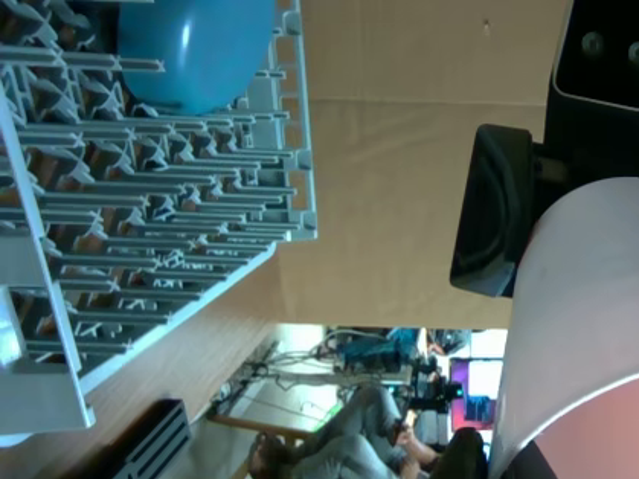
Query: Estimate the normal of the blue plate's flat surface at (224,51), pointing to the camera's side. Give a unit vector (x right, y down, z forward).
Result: x=0.85, y=0.47, z=-0.23
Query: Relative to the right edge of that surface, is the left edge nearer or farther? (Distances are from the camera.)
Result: Nearer.
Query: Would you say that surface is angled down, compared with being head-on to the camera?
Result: Yes.
